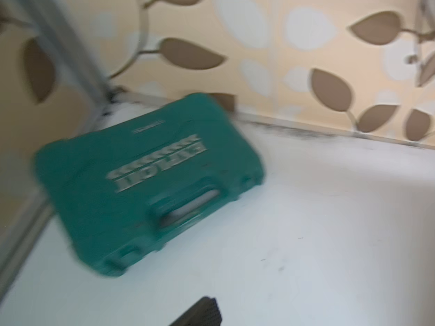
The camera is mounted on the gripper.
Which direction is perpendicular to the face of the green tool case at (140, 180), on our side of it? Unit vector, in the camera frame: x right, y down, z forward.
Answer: x=-0.14, y=-0.56, z=-0.82
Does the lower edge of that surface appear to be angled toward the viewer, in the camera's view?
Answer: yes
